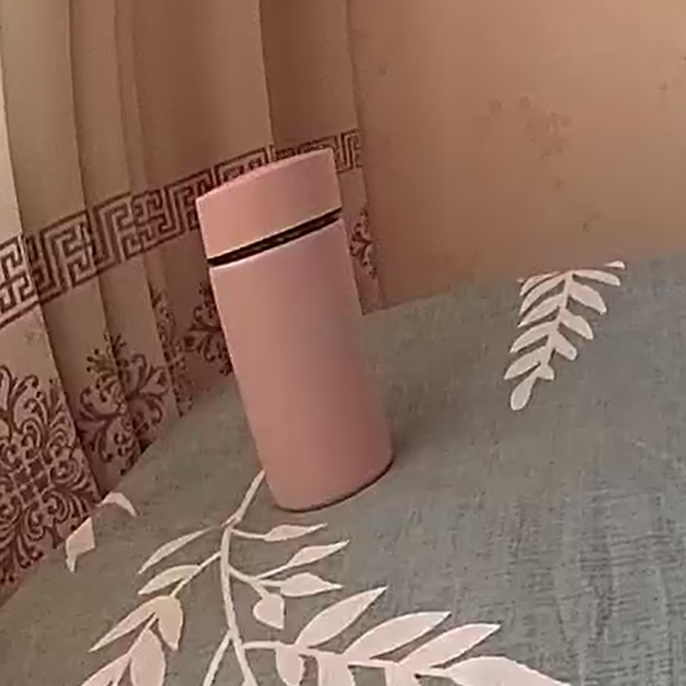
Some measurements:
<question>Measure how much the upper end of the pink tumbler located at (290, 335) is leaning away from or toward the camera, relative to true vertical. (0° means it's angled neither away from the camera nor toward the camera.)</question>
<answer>0°</answer>
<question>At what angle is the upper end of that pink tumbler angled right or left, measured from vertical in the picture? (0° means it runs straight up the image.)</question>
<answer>left by 14°</answer>
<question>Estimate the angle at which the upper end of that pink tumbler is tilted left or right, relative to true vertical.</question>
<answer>0°</answer>
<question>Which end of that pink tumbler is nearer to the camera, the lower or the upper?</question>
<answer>the upper end</answer>
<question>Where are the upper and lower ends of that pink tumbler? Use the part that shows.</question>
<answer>(255, 169) and (337, 500)</answer>
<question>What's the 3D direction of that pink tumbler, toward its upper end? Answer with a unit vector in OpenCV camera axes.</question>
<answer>[-0.29, -0.93, -0.23]</answer>
